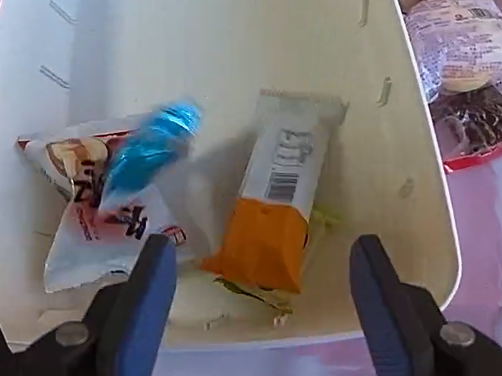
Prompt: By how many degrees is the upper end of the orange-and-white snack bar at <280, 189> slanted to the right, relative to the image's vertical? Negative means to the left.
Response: 14

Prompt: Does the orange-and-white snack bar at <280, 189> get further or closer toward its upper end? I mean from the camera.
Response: Further.

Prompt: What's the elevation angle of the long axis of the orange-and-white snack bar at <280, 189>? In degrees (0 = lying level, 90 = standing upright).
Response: 7°.

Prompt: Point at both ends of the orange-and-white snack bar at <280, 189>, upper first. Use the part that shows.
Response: <304, 89> and <256, 289>

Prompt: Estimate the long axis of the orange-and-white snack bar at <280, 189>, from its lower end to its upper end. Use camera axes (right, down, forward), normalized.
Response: [0.25, -0.93, 0.28]

